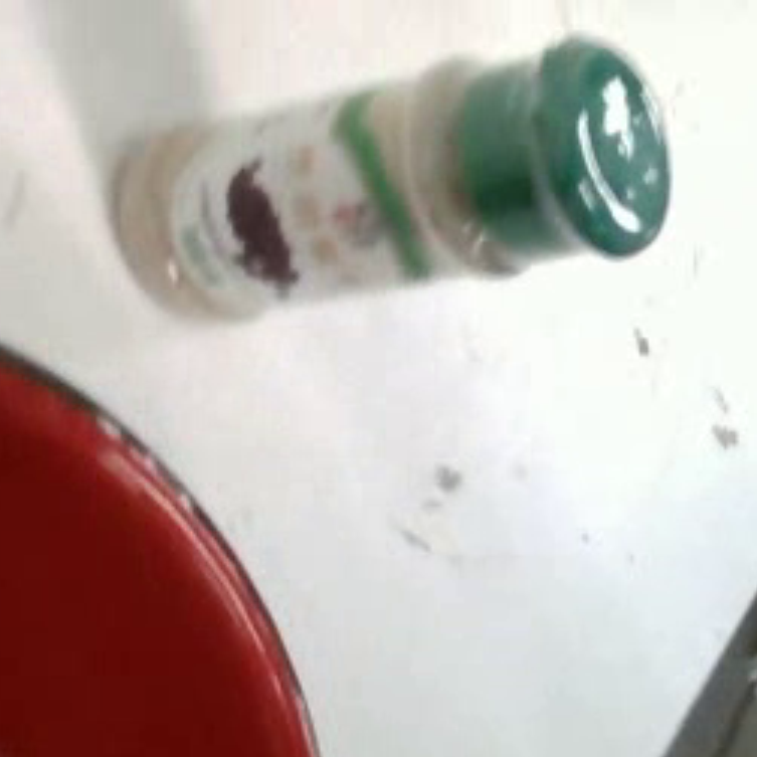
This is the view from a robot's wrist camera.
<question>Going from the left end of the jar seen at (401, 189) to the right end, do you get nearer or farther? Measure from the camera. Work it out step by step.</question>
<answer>Ends: right (663, 130); left (124, 250)
Axis, left to right (right, down, forward): (0.79, -0.16, -0.59)
Result: Nearer</answer>
